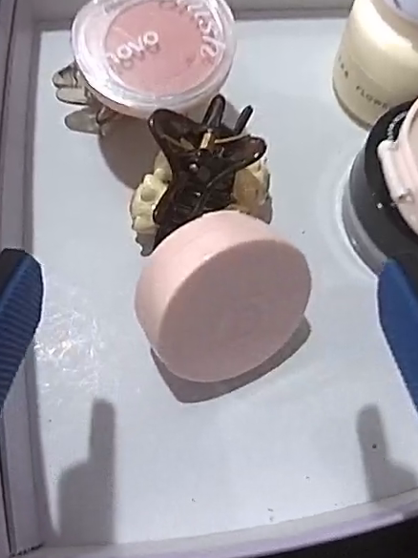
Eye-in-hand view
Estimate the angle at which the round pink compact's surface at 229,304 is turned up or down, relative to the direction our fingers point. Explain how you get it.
Normal (right, down, forward): [0.48, 0.50, -0.72]
Fingers: [-0.01, -0.54, 0.84]
Result: Down by 1°.
